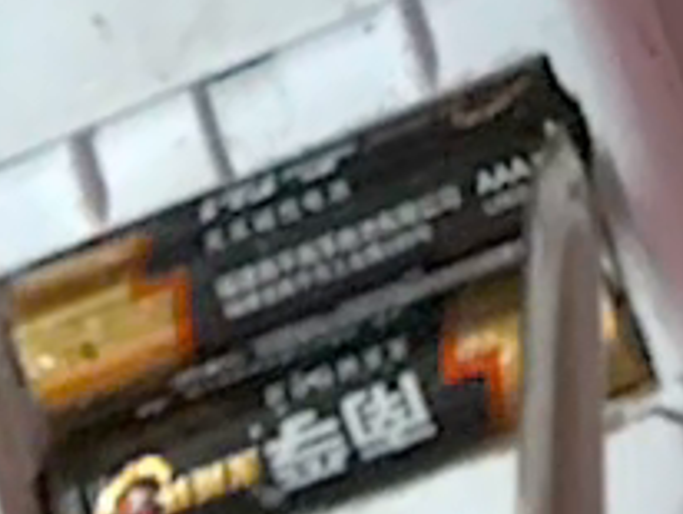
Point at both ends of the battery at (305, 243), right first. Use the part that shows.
(577, 120) and (21, 370)
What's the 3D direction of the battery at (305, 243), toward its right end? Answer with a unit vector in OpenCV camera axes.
(0.88, -0.36, -0.30)
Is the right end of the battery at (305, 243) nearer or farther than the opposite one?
Nearer
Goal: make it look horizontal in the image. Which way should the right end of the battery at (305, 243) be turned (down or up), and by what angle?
Turn it 24° down
